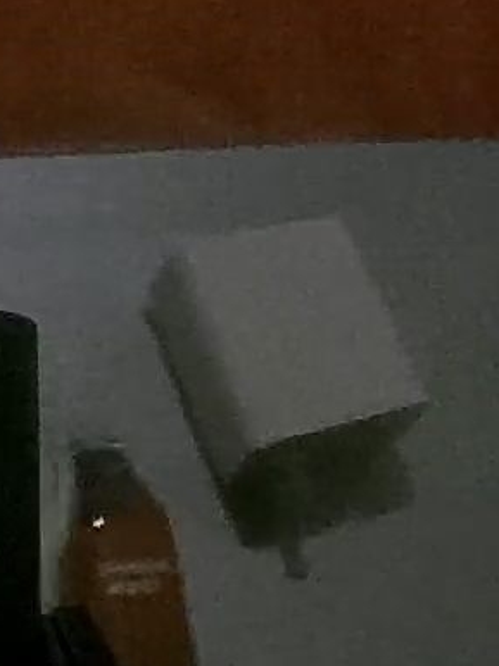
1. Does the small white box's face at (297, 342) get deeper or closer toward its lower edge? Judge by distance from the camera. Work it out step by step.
Normal (right, down, forward): x=0.32, y=-0.48, z=-0.82
Result: closer
